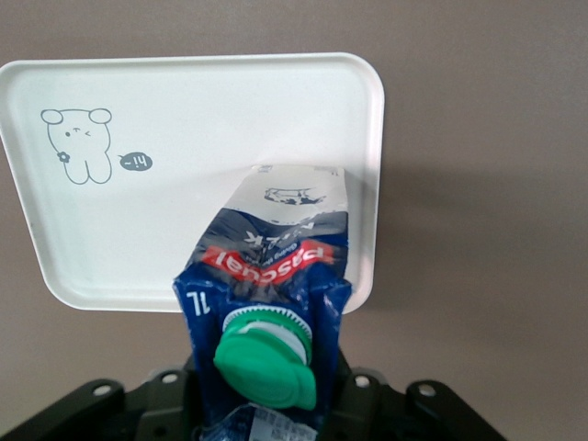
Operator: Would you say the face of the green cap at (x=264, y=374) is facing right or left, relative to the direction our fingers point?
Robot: Left
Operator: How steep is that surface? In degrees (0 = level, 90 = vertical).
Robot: 8°
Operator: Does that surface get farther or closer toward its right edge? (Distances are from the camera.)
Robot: Closer
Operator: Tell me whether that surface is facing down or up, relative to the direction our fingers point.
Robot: Down
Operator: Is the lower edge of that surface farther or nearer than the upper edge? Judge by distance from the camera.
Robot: Farther
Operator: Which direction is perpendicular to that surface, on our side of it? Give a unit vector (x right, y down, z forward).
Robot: x=-0.20, y=0.31, z=-0.93
